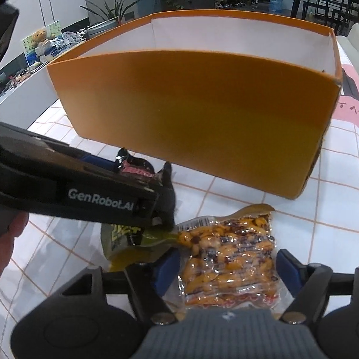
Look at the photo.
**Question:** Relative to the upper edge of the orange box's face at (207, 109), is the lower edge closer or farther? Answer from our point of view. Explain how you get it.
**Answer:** Normal (right, down, forward): [-0.48, 0.72, -0.50]
Result: farther

